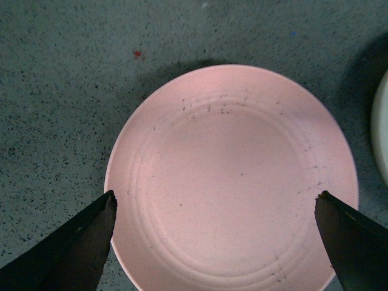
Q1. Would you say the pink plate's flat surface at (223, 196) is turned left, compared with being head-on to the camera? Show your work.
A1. Normal (right, down, forward): (0.12, -0.14, -0.98)
Result: No

